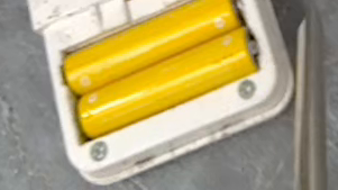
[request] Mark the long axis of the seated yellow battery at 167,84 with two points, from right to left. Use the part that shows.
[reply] 252,47 and 77,123
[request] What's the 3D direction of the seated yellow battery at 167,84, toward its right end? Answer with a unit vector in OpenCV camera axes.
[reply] (0.89, -0.34, -0.30)
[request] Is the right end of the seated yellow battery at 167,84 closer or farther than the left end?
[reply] closer
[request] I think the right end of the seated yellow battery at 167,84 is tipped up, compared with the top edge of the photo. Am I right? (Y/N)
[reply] Y
